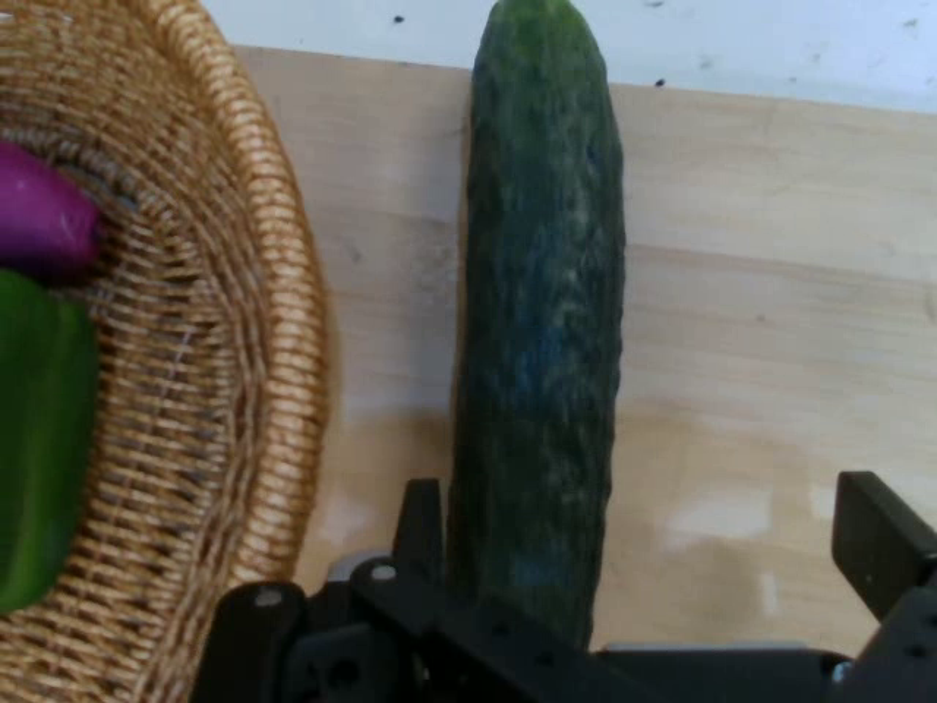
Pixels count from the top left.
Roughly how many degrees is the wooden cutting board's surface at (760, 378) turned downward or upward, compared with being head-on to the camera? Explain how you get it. Normal (right, down, forward): (-0.15, -0.18, -0.97)
Result: upward by 9°
